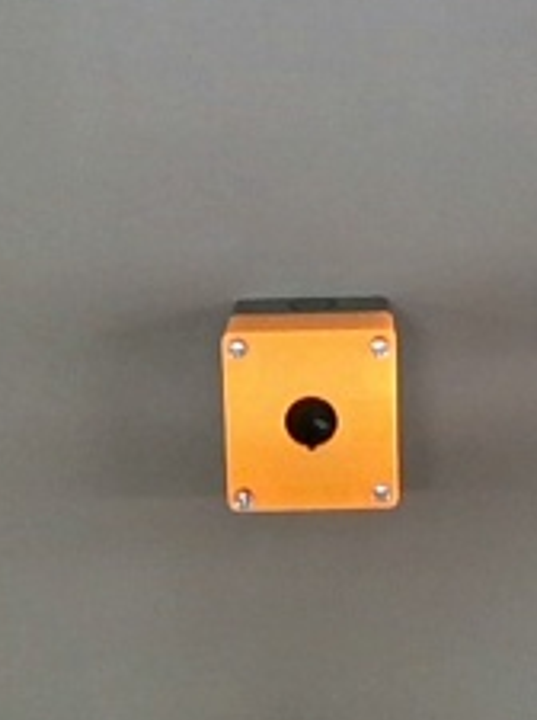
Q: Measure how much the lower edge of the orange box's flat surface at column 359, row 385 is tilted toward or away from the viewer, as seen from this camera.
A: 16 degrees away
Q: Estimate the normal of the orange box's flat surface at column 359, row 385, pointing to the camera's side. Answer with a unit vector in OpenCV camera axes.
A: x=-0.06, y=0.25, z=-0.97
